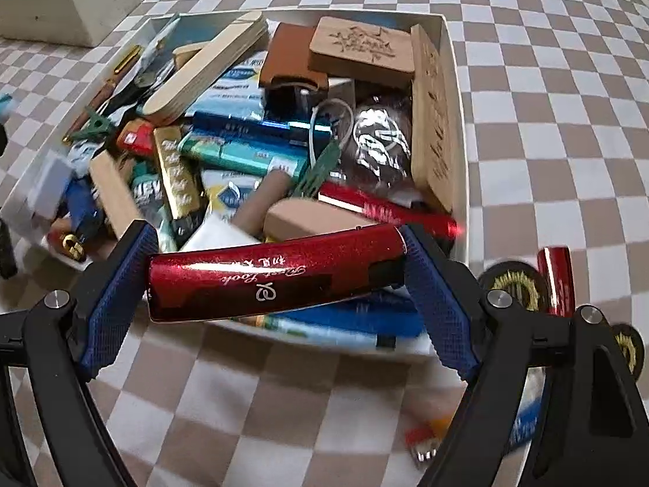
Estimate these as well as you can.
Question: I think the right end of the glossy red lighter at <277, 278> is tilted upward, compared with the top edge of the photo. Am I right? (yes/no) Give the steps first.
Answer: Ends: right <405, 248>; left <147, 294>
Result: yes

